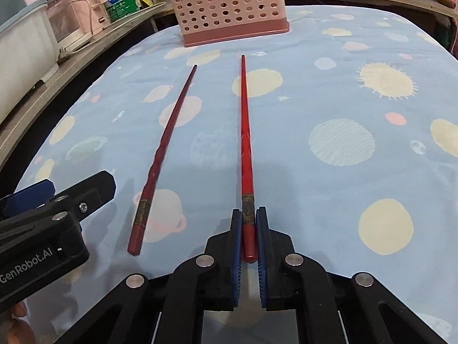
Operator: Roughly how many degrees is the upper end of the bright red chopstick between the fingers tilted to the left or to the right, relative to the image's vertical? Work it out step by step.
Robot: Ends: upper (243,54); lower (250,263)
Result: 2° left
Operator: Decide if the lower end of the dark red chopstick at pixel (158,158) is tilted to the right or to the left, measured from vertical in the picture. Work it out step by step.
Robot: Ends: lower (133,255); upper (196,65)
Result: Left
